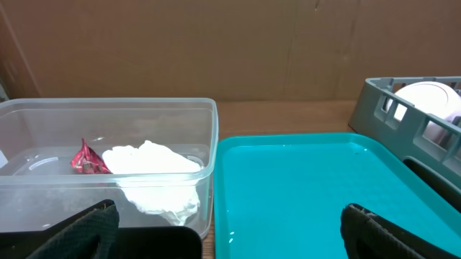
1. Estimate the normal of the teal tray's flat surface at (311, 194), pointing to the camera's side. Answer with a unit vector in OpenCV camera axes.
[0.01, -0.87, -0.50]
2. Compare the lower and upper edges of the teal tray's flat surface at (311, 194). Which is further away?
Upper.
